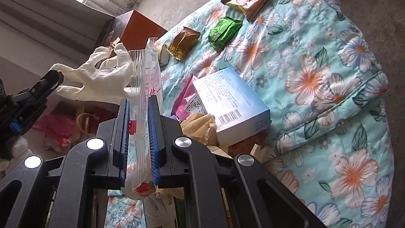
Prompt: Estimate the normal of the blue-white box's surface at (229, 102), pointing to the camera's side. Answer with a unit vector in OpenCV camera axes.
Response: (-0.20, -0.74, -0.64)

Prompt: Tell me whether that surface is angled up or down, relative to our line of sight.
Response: up

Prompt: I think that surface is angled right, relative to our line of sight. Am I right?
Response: nope

